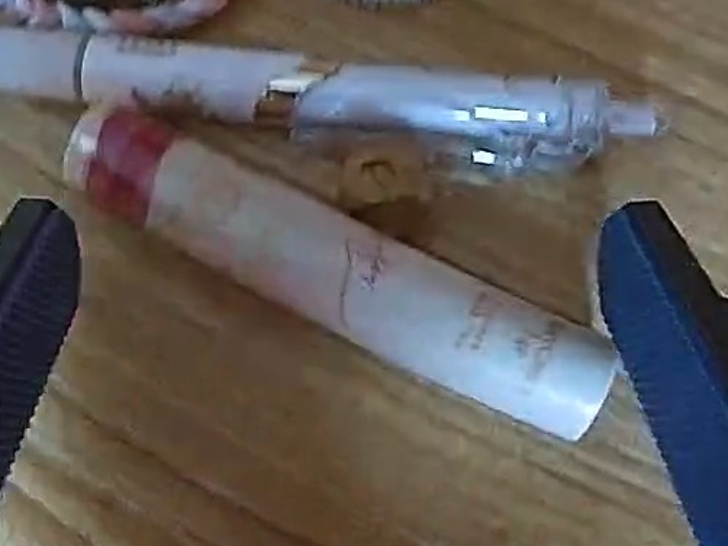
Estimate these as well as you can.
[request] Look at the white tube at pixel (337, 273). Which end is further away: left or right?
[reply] left
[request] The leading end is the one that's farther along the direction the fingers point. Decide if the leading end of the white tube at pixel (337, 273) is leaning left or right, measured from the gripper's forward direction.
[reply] left
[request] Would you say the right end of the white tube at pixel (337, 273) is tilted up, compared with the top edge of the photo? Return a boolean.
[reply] false
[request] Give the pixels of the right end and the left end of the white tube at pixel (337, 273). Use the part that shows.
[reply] (604, 401) and (77, 127)
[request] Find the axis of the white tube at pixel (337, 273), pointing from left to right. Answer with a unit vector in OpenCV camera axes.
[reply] (0.88, 0.46, -0.14)
